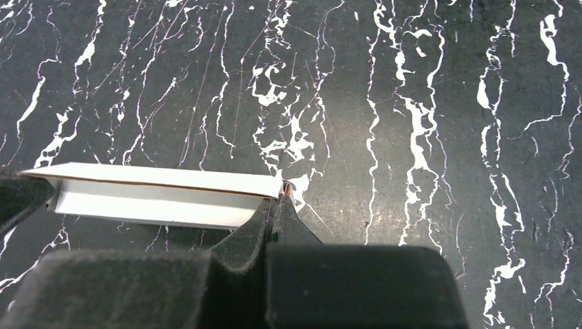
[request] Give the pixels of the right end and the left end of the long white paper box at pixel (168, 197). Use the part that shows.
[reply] (281, 204) and (17, 186)
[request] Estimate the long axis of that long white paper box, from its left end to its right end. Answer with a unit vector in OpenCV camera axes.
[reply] [1.00, 0.06, -0.06]
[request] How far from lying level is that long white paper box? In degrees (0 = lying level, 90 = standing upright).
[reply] 2°
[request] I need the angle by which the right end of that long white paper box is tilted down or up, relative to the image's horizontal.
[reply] 4° down
